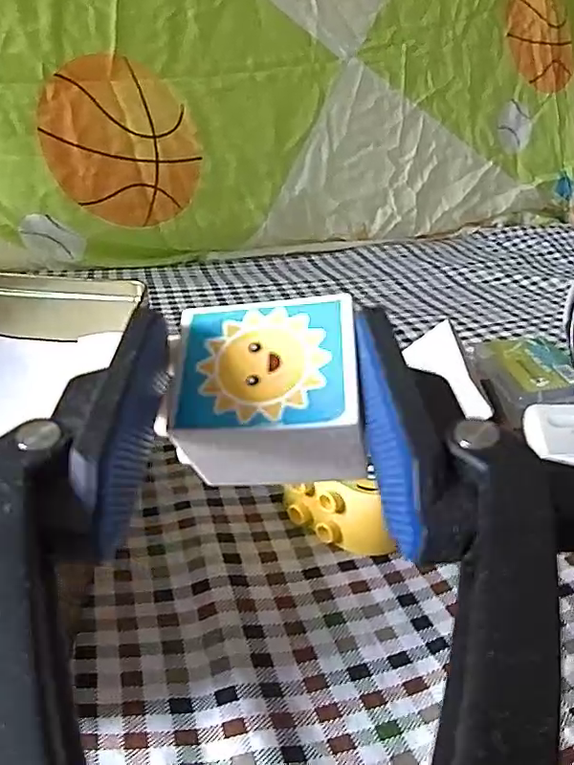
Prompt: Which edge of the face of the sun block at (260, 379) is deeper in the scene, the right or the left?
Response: Left

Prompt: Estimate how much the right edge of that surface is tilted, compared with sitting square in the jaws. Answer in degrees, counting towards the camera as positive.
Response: 12

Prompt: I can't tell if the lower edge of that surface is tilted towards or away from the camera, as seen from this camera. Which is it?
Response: Towards

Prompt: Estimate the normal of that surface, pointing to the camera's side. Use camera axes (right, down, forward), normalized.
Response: [-0.15, -0.45, -0.88]

